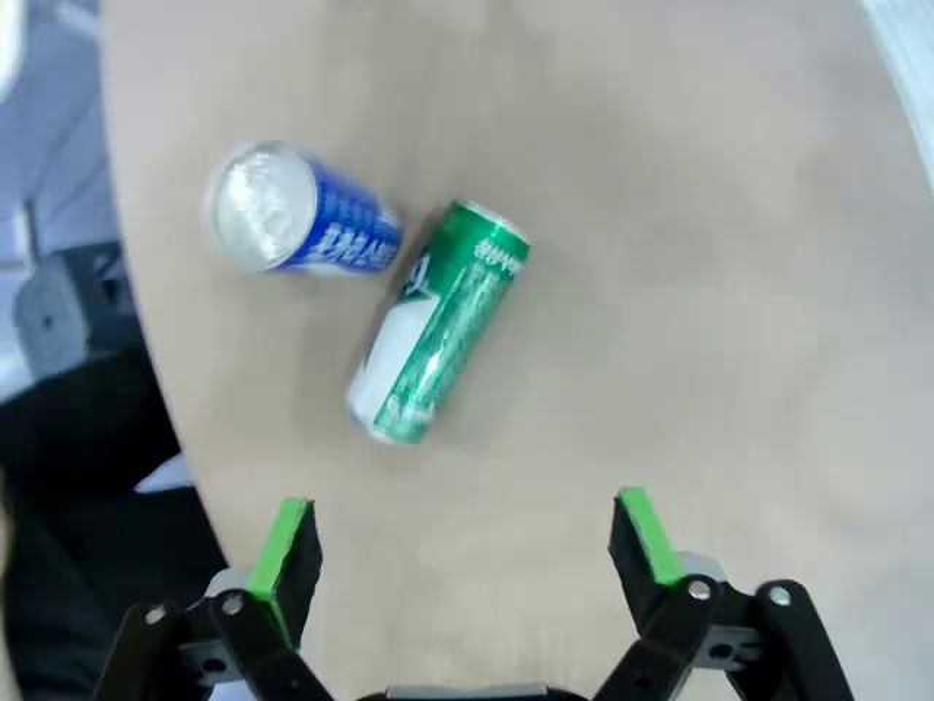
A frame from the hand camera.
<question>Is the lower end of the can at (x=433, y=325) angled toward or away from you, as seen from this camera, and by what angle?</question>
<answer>9 deg away from me</answer>
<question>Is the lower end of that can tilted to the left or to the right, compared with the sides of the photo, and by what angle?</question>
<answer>29 deg to the left</answer>
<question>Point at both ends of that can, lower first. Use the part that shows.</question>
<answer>(x=372, y=435) and (x=496, y=215)</answer>
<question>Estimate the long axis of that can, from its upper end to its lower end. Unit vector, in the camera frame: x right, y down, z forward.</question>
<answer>[-0.50, 0.85, 0.16]</answer>
